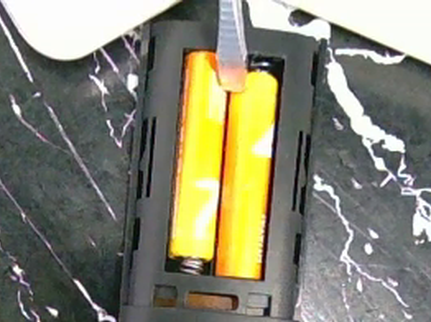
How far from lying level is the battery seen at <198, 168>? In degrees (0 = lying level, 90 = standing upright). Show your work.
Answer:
Ends: upper <210, 51>; lower <188, 273>
Axis, lower to upper (right, down, forward): (0.09, -0.95, 0.29)
Up: (0.13, -0.23, -0.96)
Result: 3 degrees
